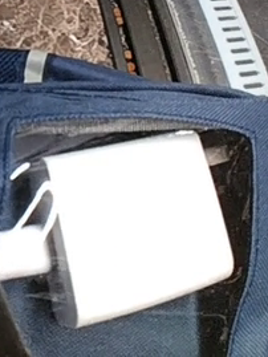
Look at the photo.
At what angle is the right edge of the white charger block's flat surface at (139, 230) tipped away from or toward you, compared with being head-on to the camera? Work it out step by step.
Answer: Normal (right, down, forward): x=0.35, y=-0.22, z=-0.91
Result: Away by 22 degrees
